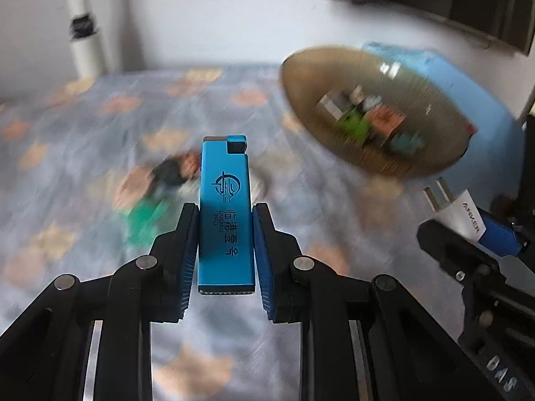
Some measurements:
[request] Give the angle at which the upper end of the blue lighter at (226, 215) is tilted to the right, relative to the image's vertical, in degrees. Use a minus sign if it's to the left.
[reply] -1
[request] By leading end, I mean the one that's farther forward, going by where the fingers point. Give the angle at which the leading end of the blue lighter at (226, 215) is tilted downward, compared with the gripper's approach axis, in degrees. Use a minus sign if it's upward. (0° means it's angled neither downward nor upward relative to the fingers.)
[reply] -38
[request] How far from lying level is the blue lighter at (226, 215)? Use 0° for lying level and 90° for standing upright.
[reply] 11°
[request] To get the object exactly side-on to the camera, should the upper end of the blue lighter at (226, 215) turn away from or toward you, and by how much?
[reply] Turn it toward me by 22°
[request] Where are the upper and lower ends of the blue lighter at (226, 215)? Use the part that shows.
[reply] (224, 135) and (227, 295)
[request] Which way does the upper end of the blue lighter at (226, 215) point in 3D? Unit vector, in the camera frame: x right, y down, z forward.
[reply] (-0.09, -0.92, 0.39)
